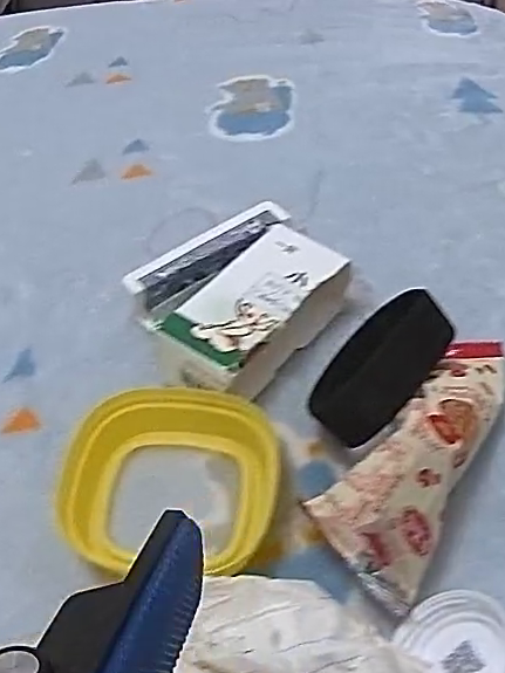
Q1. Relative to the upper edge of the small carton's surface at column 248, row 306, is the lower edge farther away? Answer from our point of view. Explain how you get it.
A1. Normal (right, down, forward): [0.04, -0.68, -0.73]
Result: no

